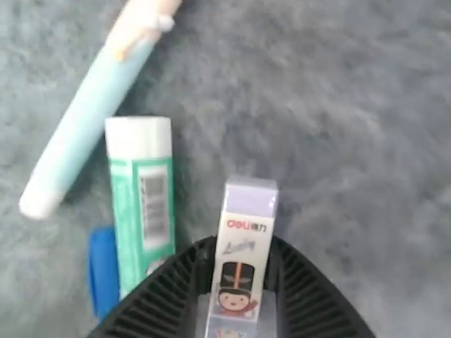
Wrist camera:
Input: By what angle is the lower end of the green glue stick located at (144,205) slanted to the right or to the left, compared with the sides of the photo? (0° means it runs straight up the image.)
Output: 0°.
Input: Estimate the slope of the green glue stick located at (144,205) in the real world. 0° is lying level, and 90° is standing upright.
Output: 1°.
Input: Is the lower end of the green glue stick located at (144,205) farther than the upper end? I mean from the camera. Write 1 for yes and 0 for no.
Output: 1
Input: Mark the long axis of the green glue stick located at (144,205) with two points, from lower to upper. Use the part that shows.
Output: (144,295) and (143,116)
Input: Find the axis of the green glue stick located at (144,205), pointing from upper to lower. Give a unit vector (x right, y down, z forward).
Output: (-0.05, 0.98, 0.19)
